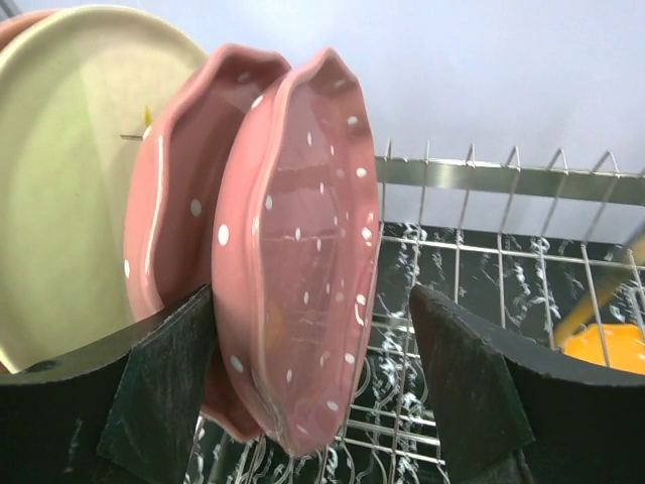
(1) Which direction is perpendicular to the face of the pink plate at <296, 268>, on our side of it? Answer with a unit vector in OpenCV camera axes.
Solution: (0.96, 0.00, -0.27)
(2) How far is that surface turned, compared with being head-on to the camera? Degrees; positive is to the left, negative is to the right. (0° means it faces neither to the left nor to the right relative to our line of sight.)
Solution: -70
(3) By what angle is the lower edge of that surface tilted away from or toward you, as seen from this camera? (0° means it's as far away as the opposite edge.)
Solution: 4° away
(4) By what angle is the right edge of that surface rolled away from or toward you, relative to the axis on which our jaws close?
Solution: 74° away
